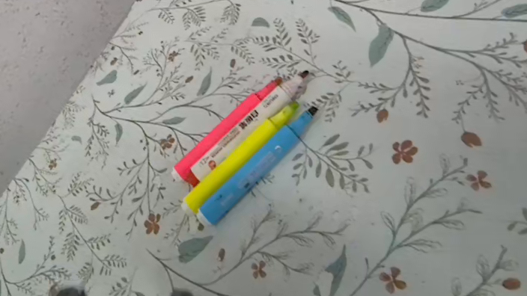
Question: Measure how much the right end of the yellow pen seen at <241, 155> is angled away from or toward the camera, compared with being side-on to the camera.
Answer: 0°

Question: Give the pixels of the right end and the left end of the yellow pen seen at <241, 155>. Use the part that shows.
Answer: <297, 103> and <185, 207>

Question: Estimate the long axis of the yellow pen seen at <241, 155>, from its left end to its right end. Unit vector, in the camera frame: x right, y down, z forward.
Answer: [0.74, -0.67, 0.04]

